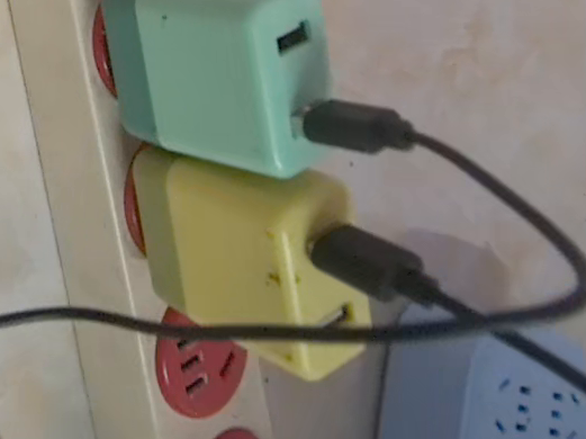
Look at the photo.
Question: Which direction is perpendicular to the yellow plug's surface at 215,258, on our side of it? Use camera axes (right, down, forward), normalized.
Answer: (-0.57, 0.38, -0.73)

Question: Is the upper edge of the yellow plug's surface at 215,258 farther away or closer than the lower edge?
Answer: closer

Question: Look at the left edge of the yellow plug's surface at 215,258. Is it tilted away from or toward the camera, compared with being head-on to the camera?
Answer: away

